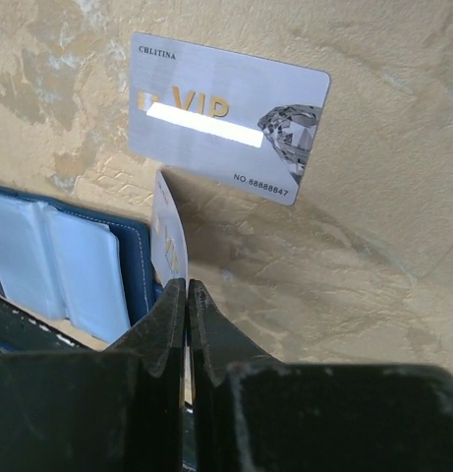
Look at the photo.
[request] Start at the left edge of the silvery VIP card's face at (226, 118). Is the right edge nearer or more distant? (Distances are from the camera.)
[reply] nearer
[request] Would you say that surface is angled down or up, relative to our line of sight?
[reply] down
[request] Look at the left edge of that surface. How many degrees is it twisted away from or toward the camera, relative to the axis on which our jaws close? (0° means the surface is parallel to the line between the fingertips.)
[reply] away by 29°
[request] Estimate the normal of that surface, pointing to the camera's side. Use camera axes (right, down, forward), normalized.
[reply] x=-0.41, y=0.45, z=-0.79
